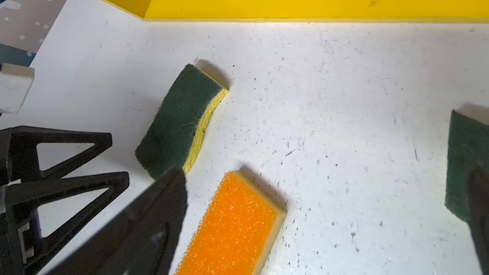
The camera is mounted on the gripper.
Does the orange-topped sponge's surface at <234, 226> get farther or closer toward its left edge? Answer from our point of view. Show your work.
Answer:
Normal (right, down, forward): [-0.59, -0.13, -0.79]
Result: Farther
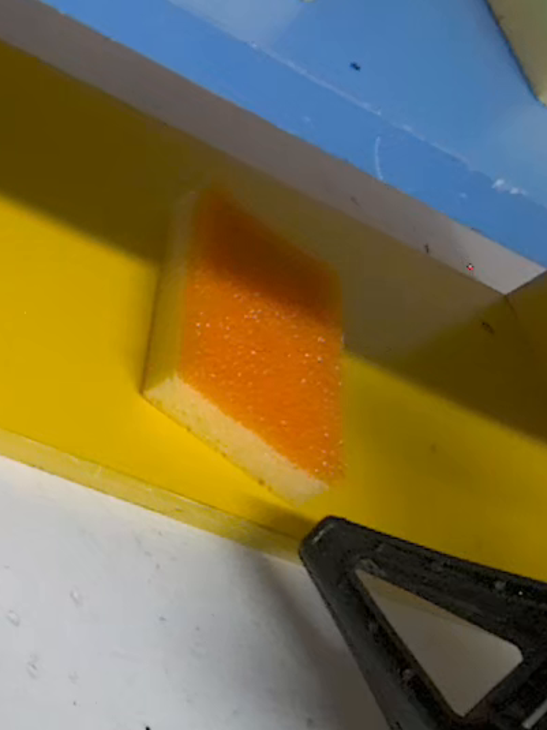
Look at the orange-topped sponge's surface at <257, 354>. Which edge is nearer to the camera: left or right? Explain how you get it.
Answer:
Normal (right, down, forward): [0.69, -0.50, -0.52]
Result: Left
